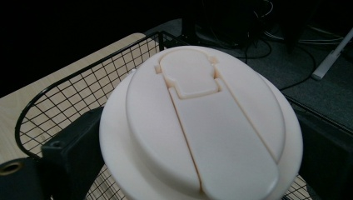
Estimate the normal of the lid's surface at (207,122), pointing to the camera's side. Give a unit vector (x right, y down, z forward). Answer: x=0.04, y=-0.59, z=-0.81
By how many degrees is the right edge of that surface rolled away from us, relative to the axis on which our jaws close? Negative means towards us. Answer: 2
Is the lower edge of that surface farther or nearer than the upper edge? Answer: Nearer
